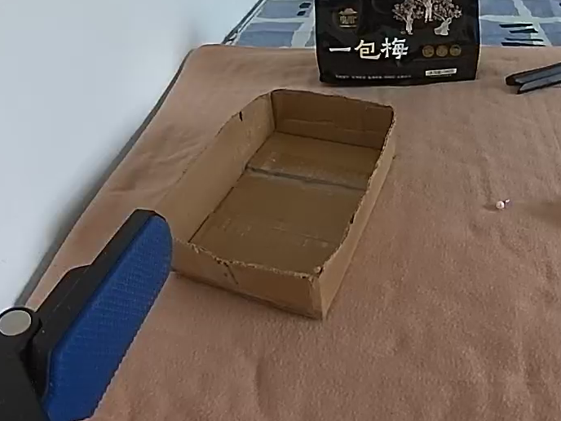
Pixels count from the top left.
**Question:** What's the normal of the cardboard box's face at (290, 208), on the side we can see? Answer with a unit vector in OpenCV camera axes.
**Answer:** [-0.14, -0.72, -0.68]

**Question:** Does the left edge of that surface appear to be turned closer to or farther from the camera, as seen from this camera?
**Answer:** farther

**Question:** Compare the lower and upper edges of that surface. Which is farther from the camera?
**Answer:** upper

